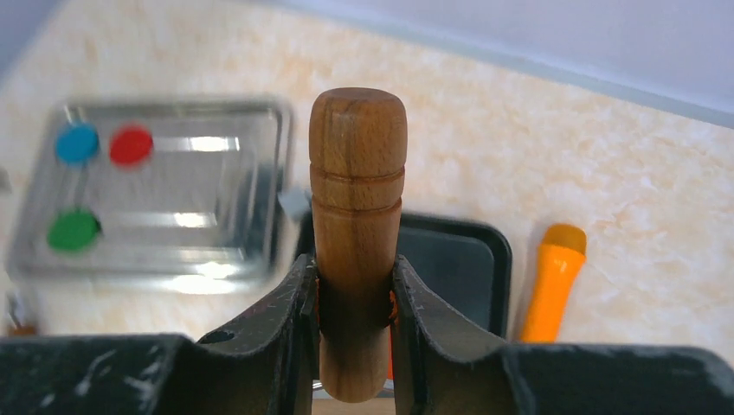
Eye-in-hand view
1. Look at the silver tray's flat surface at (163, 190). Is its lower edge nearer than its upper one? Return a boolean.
True
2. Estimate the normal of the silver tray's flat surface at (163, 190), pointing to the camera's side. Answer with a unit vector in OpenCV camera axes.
(-0.07, -0.29, -0.95)
